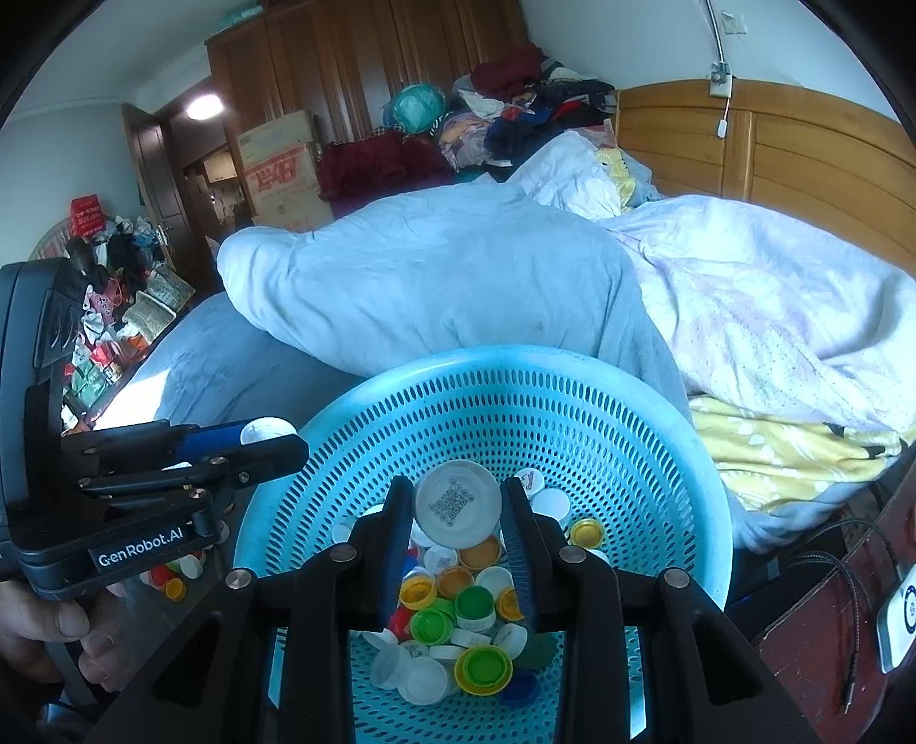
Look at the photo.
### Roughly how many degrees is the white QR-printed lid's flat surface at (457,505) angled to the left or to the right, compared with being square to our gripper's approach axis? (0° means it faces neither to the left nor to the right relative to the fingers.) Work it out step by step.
Normal (right, down, forward): [0.00, -0.45, -0.89]
Fingers: [-0.02, -0.19, 0.98]
Result: left by 2°

